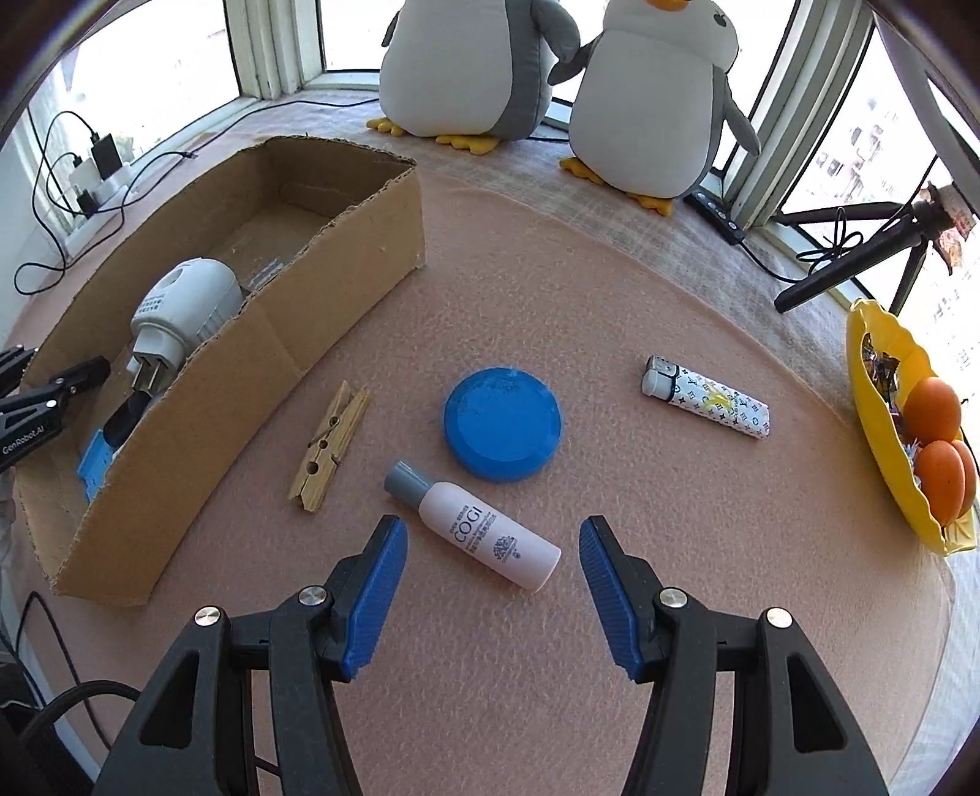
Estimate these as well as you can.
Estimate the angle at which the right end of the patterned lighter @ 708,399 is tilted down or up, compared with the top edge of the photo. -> down by 23°
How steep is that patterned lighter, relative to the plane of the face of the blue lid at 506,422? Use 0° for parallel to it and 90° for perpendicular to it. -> 1°
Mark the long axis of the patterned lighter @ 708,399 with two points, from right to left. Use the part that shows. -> 771,427 and 644,373
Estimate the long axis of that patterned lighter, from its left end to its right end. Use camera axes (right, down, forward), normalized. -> [0.95, 0.31, -0.09]
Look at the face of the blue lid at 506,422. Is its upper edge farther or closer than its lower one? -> farther
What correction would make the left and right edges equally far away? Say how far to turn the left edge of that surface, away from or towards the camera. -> turn it away from the camera by 8°
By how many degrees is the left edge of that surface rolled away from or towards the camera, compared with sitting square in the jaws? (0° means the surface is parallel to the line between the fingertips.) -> towards the camera by 5°
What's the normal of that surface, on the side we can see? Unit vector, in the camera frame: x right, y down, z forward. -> [0.08, -0.44, -0.89]
